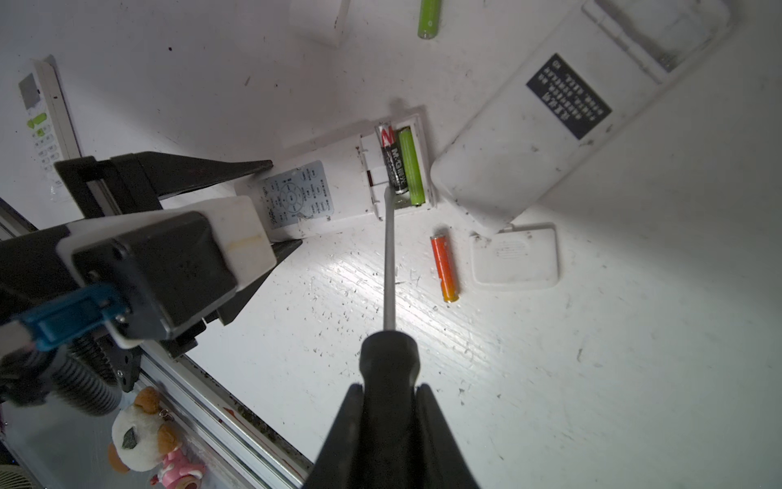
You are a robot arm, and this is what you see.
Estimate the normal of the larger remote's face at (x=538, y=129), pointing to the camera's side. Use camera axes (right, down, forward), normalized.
[-0.34, 0.22, -0.91]

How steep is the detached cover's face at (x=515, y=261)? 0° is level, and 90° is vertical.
1 degree.

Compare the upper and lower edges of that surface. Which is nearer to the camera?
Upper.

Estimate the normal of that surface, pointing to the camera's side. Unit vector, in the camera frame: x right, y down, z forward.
[-0.33, 0.20, -0.92]

